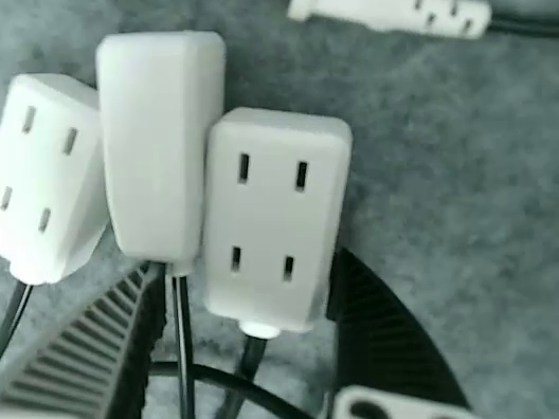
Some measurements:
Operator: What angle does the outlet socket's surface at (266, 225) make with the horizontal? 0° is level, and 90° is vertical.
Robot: 4 deg.
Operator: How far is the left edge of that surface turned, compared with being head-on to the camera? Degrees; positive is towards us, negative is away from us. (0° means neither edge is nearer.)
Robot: -10
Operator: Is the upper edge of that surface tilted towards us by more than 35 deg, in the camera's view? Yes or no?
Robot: No.
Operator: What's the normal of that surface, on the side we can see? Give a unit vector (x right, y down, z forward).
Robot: [-0.14, 0.28, -0.95]
